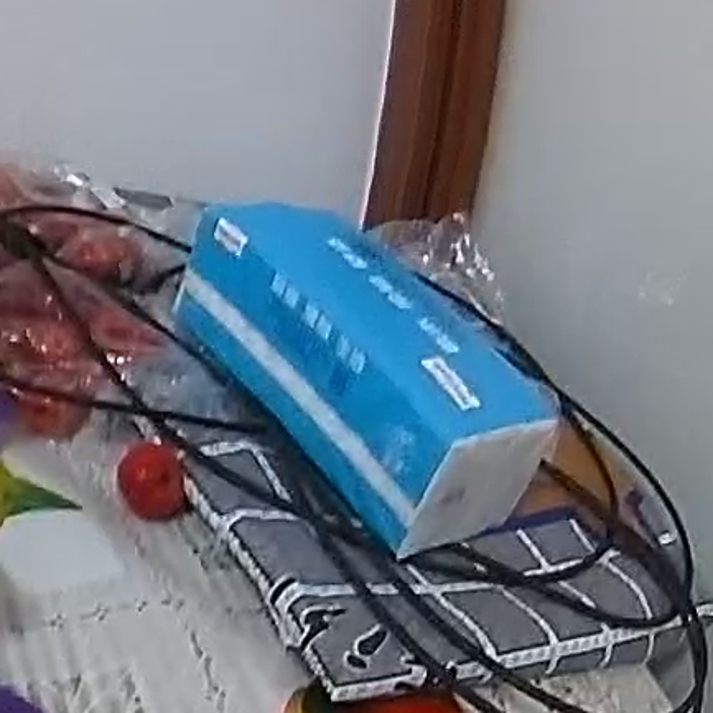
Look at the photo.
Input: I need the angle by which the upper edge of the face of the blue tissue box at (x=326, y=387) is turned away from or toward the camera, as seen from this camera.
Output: 7 deg toward the camera
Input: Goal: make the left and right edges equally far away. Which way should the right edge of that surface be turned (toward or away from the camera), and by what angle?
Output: turn it 41 deg away from the camera
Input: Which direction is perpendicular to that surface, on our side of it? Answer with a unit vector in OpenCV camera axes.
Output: [-0.64, 0.07, -0.77]
